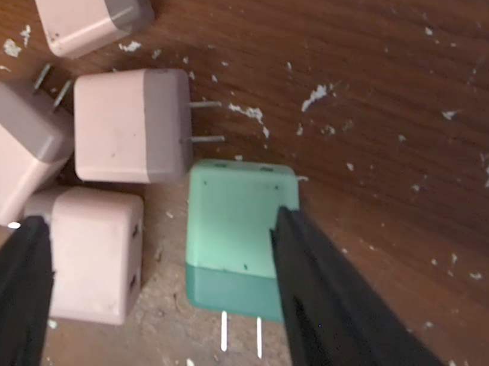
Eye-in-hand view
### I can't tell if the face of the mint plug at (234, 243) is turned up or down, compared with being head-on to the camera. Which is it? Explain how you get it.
Normal (right, down, forward): (-0.04, 0.16, -0.99)
Result: Down

